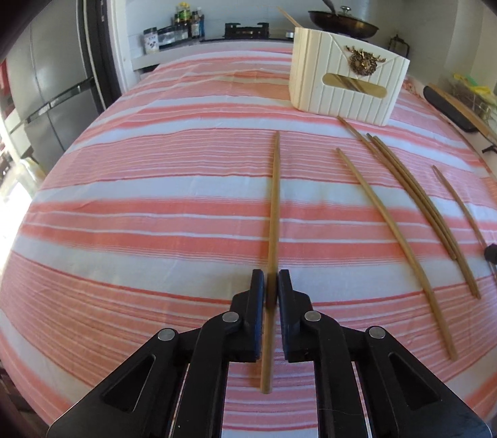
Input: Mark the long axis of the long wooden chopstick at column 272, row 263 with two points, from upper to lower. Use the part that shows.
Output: column 277, row 131 and column 265, row 393
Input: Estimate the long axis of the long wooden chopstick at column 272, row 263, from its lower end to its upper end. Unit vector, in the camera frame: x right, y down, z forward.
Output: [0.11, -0.80, 0.59]
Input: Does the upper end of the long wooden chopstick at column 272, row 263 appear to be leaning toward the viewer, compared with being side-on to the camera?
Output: No.
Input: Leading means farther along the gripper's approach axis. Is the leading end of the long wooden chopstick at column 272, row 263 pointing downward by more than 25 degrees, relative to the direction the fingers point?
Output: No.
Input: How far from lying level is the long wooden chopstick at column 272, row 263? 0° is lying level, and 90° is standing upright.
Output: 1 degree.
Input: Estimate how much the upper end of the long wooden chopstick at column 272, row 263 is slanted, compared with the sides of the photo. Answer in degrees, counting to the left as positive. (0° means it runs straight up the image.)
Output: -3
